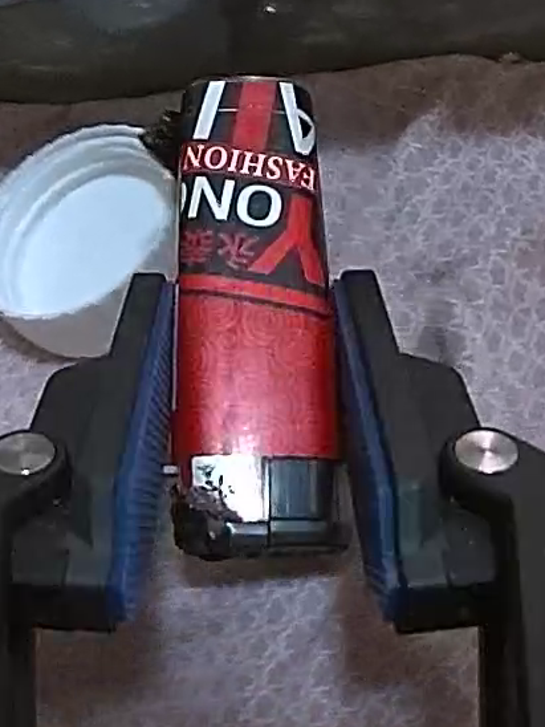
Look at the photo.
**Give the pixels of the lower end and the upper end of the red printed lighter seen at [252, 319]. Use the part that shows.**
[252, 559] and [253, 77]

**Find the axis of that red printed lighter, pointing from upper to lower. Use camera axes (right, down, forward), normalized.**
x=0.01, y=0.95, z=-0.32

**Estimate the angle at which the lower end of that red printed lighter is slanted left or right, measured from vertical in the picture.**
0°

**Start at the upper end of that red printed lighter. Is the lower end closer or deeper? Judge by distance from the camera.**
Closer

